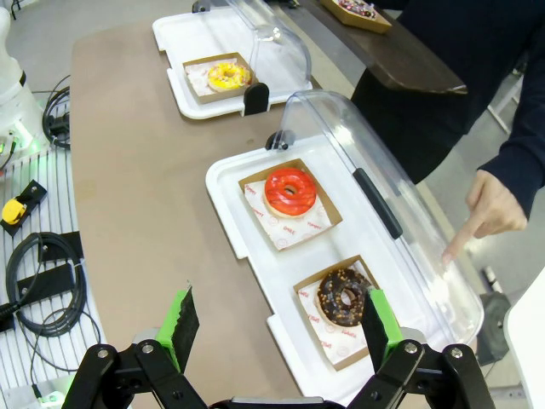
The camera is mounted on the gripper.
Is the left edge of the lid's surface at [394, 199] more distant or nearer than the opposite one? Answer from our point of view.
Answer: Nearer.
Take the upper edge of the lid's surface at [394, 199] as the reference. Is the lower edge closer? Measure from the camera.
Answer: Yep.
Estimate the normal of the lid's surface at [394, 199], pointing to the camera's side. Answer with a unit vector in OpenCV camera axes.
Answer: [0.28, -0.52, -0.81]
